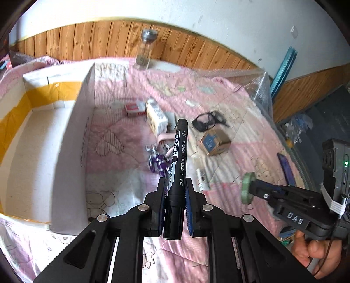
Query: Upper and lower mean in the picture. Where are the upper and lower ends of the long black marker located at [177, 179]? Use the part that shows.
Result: [182, 118] and [172, 239]
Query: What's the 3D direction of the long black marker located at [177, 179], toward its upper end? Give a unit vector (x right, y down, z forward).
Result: (0.08, -0.74, 0.67)
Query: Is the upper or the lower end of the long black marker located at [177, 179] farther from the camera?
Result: upper
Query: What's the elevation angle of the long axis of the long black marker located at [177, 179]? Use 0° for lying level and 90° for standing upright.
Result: 0 degrees
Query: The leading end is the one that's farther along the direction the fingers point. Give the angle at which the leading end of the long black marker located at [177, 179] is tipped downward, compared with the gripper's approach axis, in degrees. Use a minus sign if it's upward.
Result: -34
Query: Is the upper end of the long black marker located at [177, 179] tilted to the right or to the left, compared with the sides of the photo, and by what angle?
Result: right by 5 degrees
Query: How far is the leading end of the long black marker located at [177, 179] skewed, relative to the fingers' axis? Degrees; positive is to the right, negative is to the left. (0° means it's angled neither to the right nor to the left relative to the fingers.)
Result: 6
